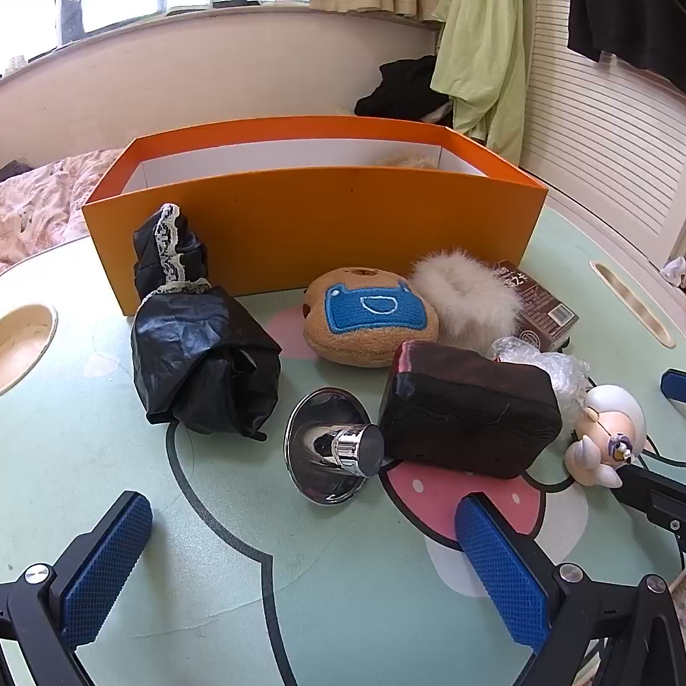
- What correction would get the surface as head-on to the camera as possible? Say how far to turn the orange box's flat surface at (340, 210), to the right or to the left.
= Turn it 18° to the left
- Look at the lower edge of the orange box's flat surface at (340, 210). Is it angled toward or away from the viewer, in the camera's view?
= Away from the viewer
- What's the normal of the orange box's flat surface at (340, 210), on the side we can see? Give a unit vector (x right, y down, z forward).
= (0.25, 0.76, -0.60)
